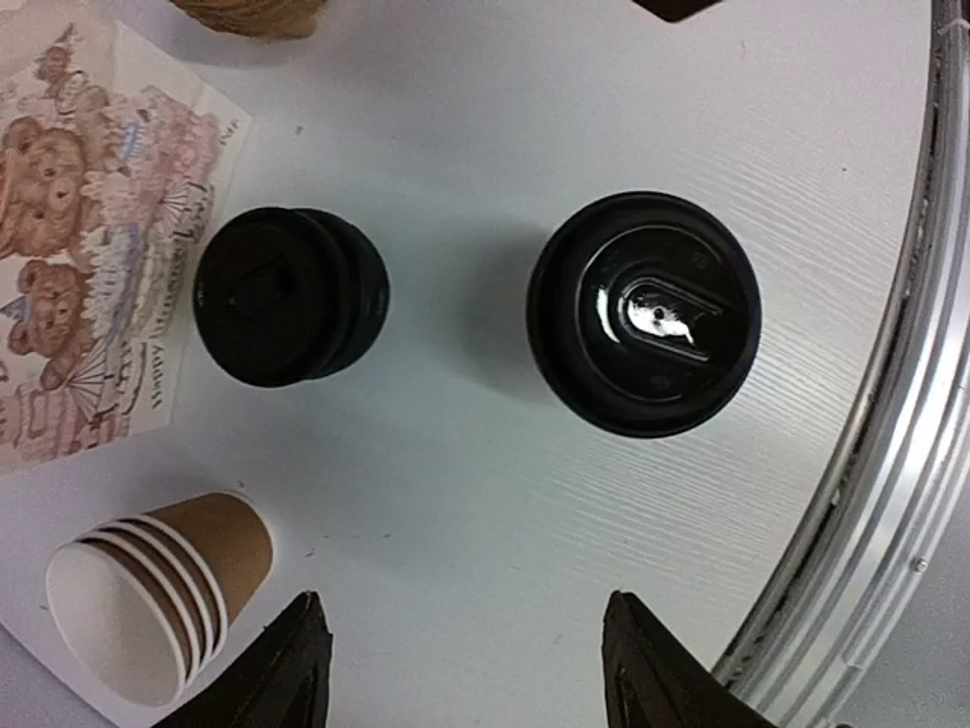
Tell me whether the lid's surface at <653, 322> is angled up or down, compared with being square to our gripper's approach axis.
up
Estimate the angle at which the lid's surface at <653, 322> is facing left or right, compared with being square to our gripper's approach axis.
6° left
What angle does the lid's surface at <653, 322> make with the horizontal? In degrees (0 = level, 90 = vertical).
2°
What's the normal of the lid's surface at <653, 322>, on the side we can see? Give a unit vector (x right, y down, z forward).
[-0.08, 0.03, -1.00]
